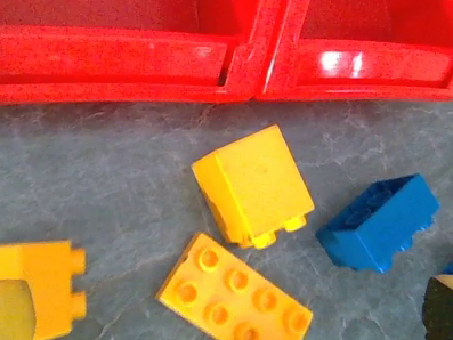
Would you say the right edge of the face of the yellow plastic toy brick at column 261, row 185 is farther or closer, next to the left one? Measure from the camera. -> farther
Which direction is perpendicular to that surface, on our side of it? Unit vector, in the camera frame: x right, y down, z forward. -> x=0.34, y=-0.17, z=-0.92
